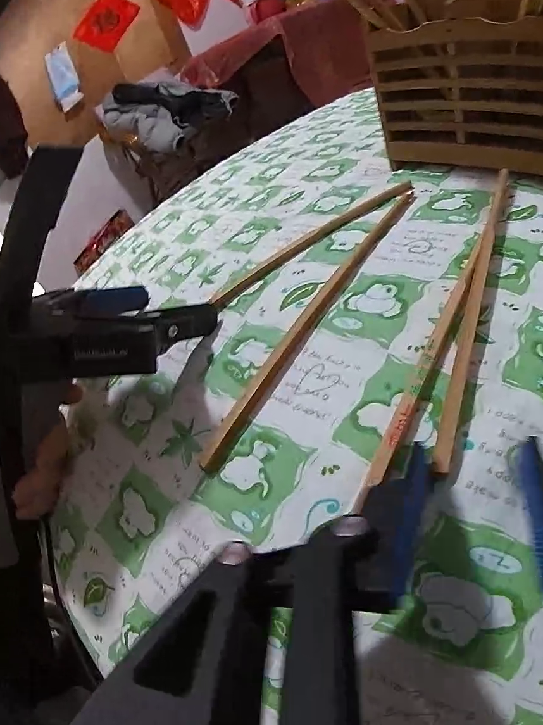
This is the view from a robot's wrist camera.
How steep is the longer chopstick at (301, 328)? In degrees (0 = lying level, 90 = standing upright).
1°.
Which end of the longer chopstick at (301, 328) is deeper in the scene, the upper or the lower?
The upper end.
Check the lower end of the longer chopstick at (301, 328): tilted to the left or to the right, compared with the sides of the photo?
To the left.
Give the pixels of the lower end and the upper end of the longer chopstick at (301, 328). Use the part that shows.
(207, 473) and (412, 195)
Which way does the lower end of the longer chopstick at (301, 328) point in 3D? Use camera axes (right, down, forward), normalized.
[-0.56, 0.76, -0.33]
